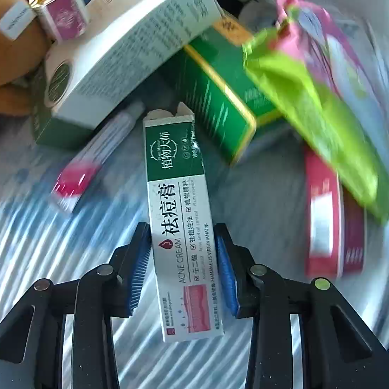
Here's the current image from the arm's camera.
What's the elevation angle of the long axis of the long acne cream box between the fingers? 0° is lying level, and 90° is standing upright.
1°
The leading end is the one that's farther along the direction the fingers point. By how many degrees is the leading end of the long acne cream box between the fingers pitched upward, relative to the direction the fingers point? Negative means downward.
57
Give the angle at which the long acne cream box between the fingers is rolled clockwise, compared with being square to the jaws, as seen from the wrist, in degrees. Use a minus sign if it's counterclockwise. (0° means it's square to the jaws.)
-8
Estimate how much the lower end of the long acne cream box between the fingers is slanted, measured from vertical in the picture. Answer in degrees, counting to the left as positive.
-7
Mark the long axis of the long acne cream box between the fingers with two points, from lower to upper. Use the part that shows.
[196, 340] and [167, 104]
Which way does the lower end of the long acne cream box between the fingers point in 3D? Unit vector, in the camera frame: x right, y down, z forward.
[0.13, 0.97, -0.21]
